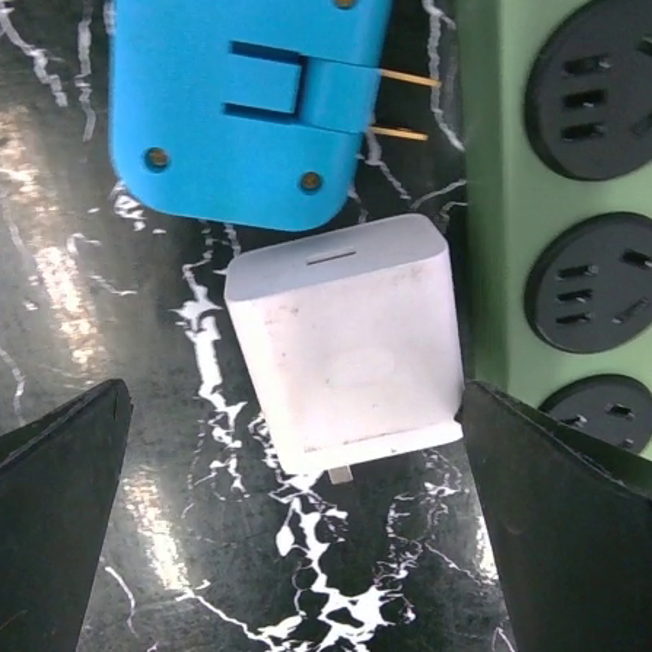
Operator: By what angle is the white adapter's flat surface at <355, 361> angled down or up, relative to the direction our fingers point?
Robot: up by 22 degrees
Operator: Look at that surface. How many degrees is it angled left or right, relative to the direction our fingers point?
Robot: right by 2 degrees
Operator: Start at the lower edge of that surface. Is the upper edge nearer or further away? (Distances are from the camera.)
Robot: nearer
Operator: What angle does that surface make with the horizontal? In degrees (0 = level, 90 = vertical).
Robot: 1 degree
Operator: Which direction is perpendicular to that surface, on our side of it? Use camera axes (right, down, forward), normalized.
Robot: [0.07, 0.48, -0.87]
